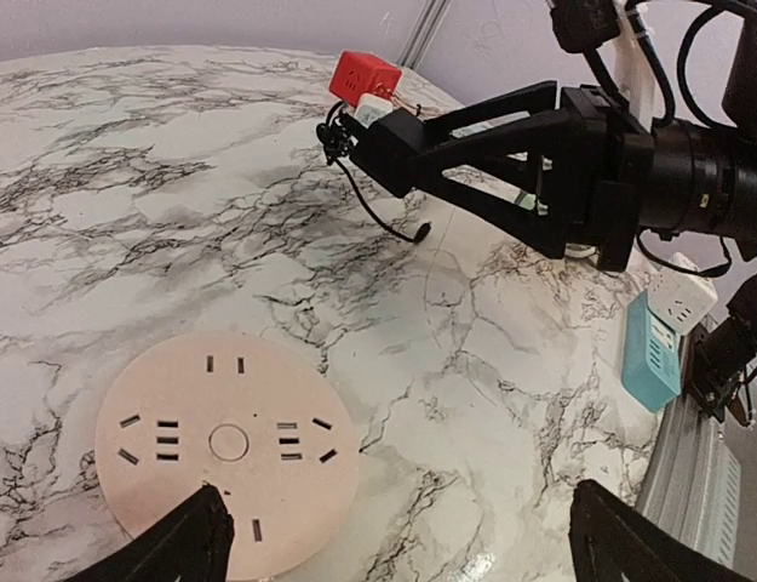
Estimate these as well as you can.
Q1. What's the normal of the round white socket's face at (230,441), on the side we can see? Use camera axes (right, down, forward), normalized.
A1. [0.37, -0.66, -0.65]

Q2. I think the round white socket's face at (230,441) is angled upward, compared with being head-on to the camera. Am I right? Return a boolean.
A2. true

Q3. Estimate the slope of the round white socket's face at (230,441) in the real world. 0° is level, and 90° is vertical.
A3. 0 deg

